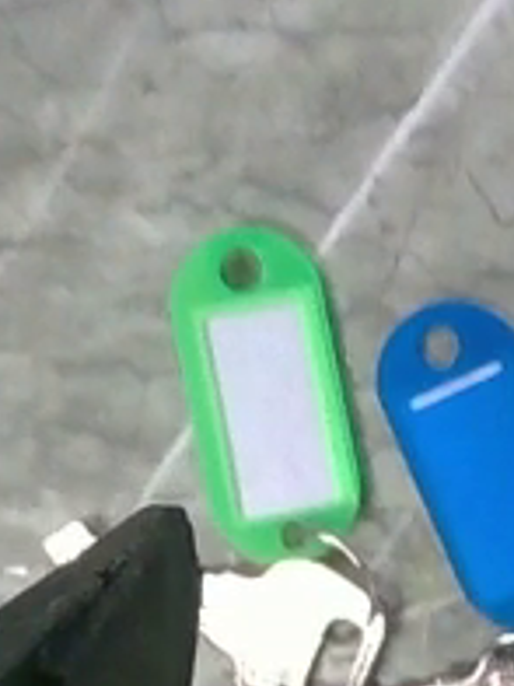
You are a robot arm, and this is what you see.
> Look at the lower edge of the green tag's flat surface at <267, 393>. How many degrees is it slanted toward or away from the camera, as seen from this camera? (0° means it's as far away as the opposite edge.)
1° toward
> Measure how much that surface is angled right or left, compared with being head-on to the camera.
13° left
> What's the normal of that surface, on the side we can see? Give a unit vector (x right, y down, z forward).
[-0.22, -0.06, -0.97]
